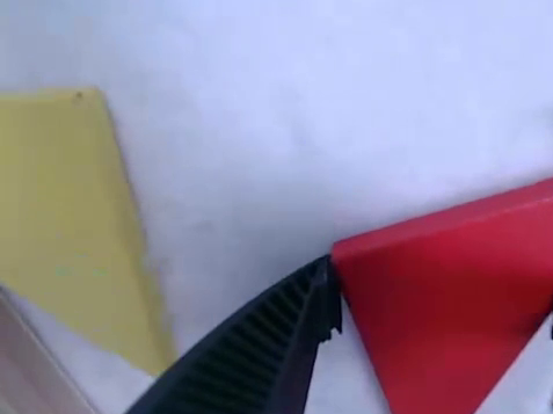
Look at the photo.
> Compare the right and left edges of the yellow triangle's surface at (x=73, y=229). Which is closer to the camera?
The right edge
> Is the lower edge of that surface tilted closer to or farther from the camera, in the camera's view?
Farther from the camera
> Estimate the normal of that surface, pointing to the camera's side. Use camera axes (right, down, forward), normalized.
x=-0.23, y=0.37, z=-0.90
